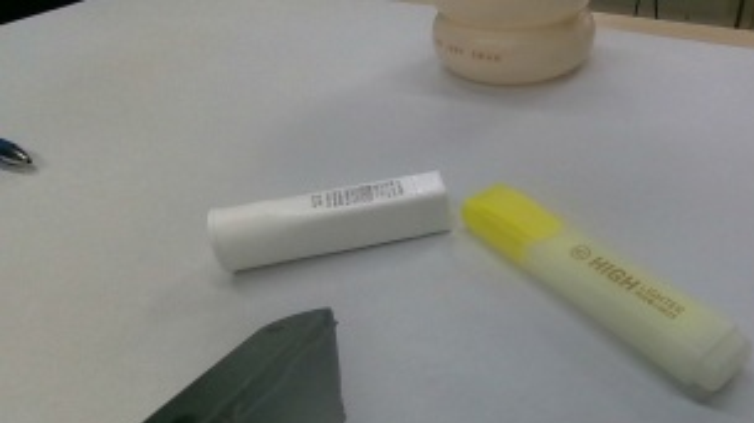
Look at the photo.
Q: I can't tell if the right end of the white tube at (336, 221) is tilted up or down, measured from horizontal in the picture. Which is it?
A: Up.
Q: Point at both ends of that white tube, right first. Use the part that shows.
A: (448, 203) and (210, 240)
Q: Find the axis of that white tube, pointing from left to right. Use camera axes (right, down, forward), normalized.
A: (0.98, -0.17, 0.01)
